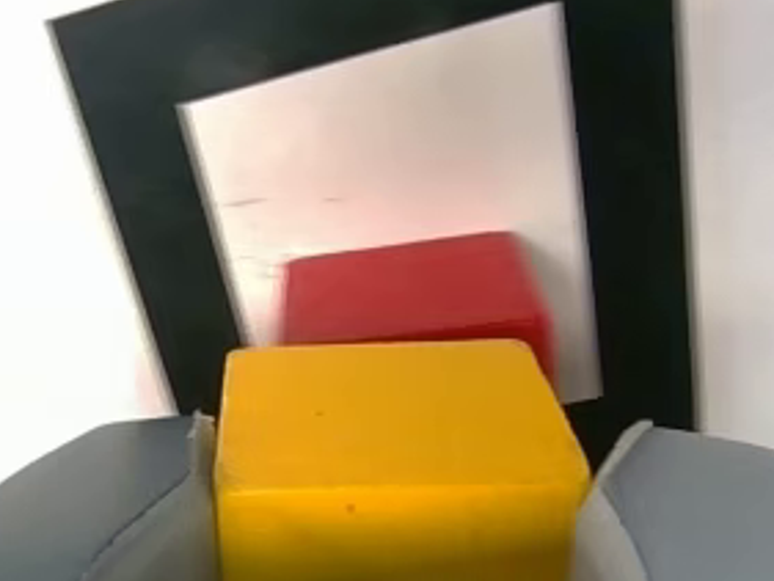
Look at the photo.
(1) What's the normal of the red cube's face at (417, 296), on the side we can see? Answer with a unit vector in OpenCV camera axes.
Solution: x=-0.07, y=-0.91, z=-0.40
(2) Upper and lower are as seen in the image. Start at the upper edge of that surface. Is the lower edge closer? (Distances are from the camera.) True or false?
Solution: True
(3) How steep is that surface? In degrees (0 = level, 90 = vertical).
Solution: 87°
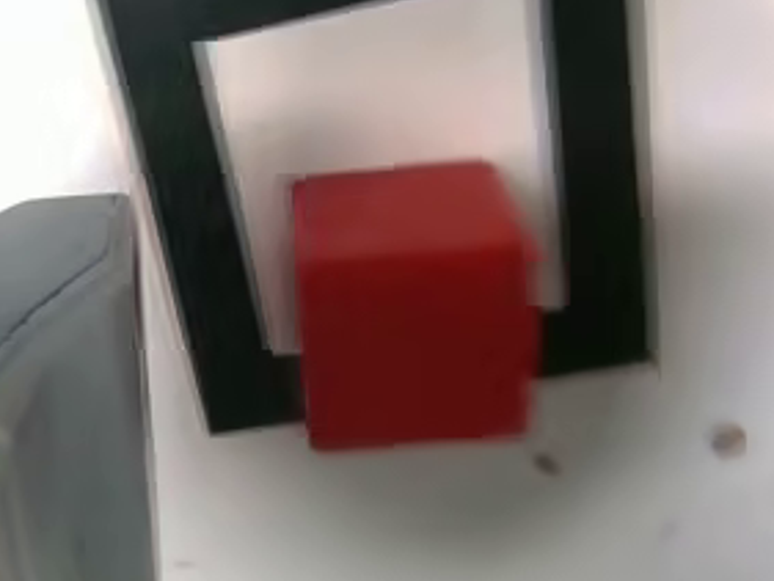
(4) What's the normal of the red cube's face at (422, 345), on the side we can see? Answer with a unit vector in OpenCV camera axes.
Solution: x=0.11, y=0.47, z=-0.87
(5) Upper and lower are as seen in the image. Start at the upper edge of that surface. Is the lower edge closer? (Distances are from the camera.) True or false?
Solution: False
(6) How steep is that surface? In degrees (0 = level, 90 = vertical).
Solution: 2°
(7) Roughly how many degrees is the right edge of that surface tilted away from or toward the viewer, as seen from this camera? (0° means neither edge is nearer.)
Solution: Away by 9°
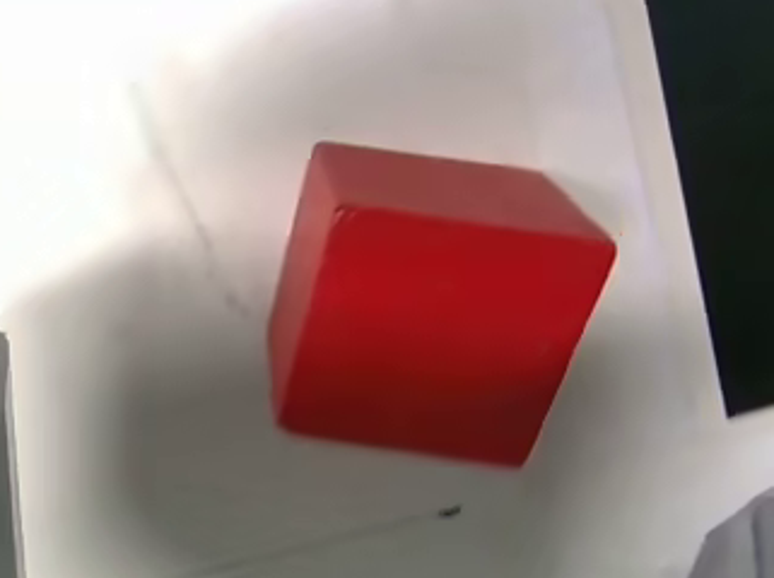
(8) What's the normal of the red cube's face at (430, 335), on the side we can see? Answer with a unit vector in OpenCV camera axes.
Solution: x=0.12, y=0.36, z=-0.92
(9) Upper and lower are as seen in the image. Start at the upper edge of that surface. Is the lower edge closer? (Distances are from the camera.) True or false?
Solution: False
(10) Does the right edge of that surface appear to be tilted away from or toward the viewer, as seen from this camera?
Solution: Away
